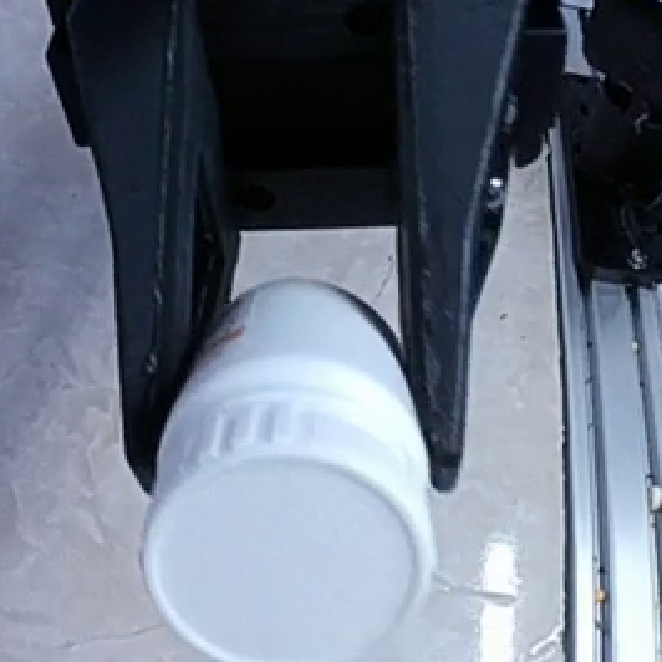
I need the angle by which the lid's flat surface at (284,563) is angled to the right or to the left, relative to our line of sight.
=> Left by 6 degrees
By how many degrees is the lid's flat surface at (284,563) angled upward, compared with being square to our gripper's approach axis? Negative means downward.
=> 25
